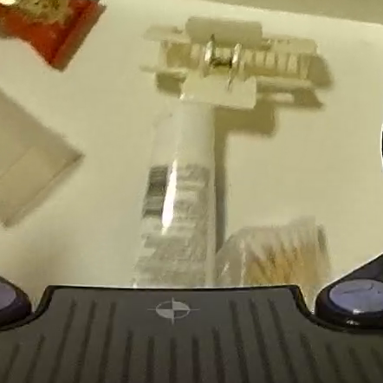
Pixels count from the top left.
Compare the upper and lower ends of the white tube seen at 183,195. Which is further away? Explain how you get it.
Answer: Ends: lower 176,290; upper 189,100
Axis, upper to lower (right, down, forward): (-0.06, 0.97, -0.25)
Result: the upper end
